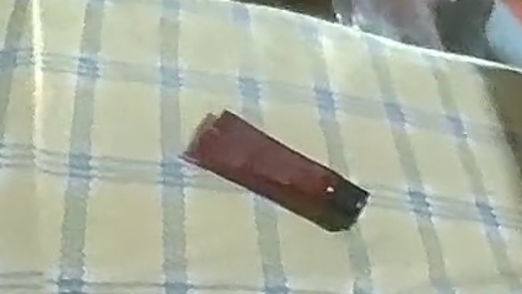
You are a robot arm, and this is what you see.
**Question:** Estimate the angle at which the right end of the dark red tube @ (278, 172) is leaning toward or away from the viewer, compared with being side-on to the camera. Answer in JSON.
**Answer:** {"direction": "toward", "degrees": 14}

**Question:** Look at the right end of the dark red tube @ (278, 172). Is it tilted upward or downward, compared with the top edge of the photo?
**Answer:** down

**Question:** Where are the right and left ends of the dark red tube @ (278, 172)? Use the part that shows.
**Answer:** (358, 219) and (197, 127)

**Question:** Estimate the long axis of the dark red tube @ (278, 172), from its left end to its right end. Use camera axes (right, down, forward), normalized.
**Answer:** (0.83, 0.48, -0.27)

